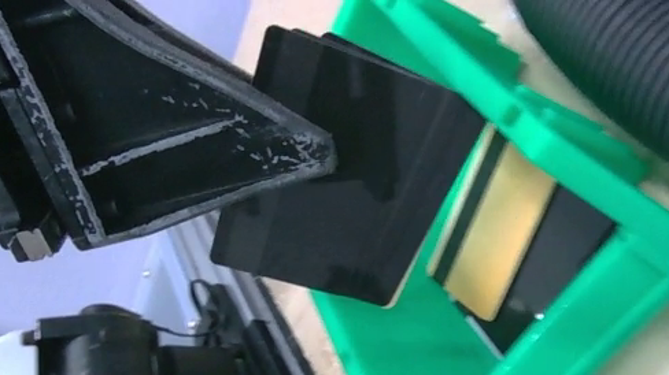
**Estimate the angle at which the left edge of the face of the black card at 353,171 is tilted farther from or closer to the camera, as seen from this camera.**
7 deg closer to the camera

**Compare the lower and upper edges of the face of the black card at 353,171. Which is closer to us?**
the upper edge

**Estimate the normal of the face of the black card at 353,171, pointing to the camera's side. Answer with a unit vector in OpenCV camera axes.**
(0.09, 0.30, -0.95)

